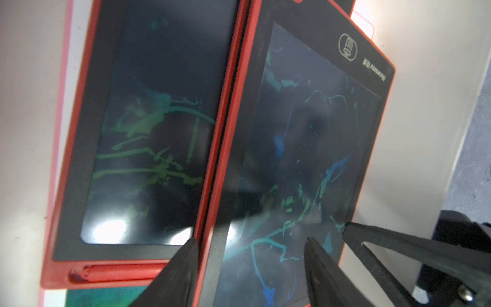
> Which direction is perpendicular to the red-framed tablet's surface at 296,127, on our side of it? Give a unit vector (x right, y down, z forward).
(0.41, 0.24, -0.88)
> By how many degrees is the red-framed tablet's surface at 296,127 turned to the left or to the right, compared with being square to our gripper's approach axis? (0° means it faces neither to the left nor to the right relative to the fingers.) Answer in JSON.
{"direction": "right", "degrees": 25}
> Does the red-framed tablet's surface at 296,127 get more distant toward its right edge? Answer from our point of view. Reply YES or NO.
YES
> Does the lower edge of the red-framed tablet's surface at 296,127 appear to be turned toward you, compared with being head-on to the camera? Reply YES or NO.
NO
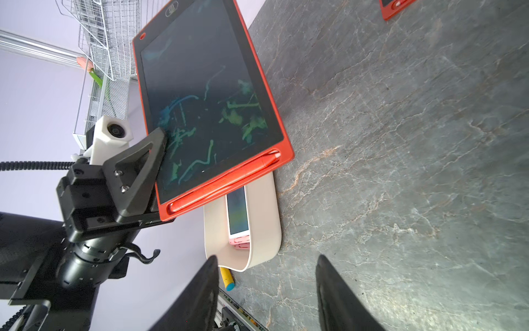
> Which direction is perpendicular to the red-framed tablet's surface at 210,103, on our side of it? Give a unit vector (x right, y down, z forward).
(-0.41, -0.11, -0.90)
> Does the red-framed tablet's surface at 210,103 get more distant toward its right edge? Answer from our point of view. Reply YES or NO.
NO
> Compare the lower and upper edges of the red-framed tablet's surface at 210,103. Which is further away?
Upper.
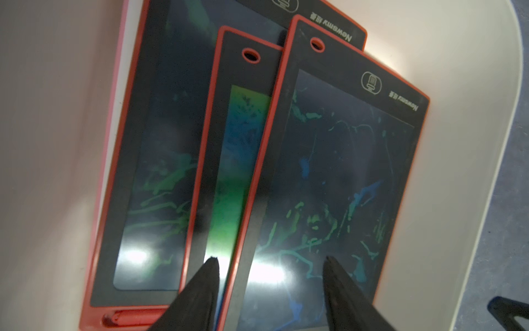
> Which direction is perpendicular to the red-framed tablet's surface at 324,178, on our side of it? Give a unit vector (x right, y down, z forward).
(0.31, 0.13, -0.94)
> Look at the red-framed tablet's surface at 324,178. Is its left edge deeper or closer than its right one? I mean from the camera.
Closer.
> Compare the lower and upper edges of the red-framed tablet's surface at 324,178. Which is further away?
Lower.
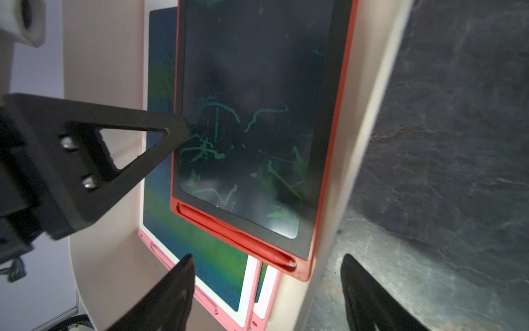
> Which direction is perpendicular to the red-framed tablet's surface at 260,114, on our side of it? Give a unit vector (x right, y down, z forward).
(-0.51, 0.09, -0.86)
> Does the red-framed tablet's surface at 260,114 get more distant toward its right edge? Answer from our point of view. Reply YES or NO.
NO
